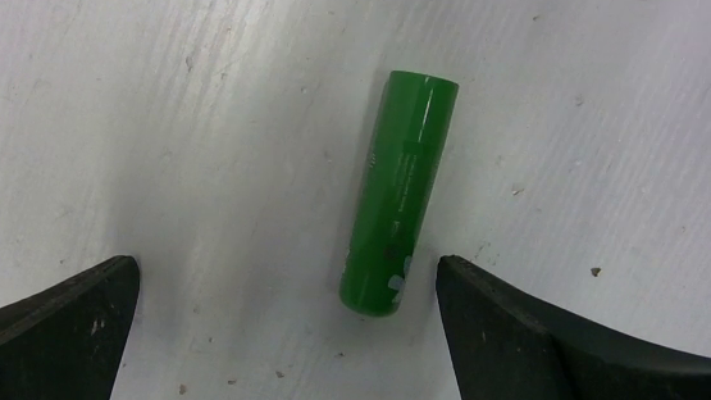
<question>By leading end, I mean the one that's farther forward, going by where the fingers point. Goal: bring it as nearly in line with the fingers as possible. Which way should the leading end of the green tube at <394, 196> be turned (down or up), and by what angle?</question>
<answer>turn it down by 49 degrees</answer>
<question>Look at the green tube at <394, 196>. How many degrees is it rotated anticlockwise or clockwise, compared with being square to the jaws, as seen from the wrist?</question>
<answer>clockwise by 16 degrees</answer>
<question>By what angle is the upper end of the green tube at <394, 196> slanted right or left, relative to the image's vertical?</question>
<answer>right by 13 degrees</answer>
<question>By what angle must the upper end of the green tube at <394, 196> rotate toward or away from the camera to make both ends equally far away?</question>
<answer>turn it away from the camera by 6 degrees</answer>
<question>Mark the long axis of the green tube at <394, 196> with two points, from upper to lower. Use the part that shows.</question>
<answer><423, 74> and <365, 314></answer>
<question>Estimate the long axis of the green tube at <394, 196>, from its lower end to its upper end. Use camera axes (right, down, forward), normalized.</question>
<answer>(0.22, -0.97, -0.13)</answer>
